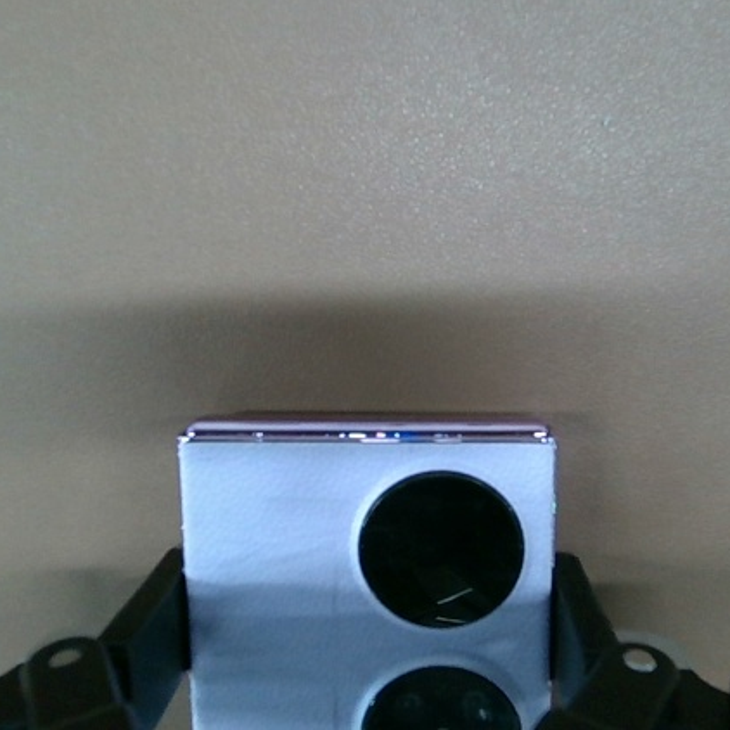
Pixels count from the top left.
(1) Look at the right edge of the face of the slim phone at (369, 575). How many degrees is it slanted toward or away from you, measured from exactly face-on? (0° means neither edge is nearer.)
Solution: 7 degrees toward
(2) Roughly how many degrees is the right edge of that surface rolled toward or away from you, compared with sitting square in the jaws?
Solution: 3 degrees toward
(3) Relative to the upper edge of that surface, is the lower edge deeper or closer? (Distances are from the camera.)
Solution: Deeper
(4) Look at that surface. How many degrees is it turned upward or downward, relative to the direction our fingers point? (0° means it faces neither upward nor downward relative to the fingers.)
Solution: 1 degree down
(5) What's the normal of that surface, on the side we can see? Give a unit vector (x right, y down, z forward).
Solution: x=-0.12, y=0.17, z=-0.98
